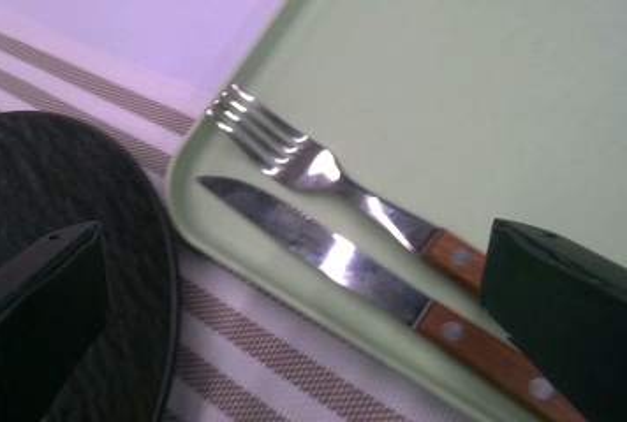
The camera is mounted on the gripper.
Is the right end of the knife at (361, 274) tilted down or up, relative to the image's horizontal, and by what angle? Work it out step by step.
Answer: Ends: right (584, 417); left (201, 172)
Result: 33 degrees down
